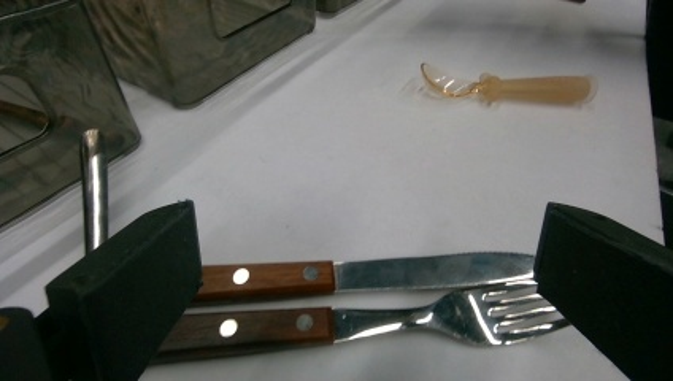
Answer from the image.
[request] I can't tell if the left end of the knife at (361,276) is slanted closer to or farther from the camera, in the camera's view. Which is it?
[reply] Closer
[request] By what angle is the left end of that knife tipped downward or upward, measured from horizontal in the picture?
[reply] 3° down
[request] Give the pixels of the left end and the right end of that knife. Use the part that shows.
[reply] (195,285) and (535,266)
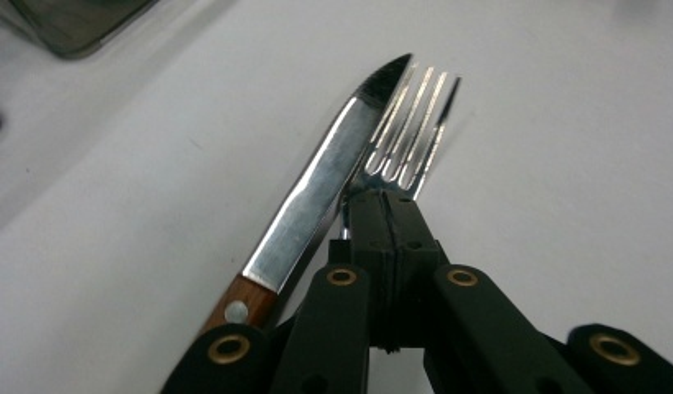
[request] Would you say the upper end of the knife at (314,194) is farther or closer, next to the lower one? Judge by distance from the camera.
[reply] Farther
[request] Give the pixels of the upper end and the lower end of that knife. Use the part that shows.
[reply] (398,48) and (226,346)
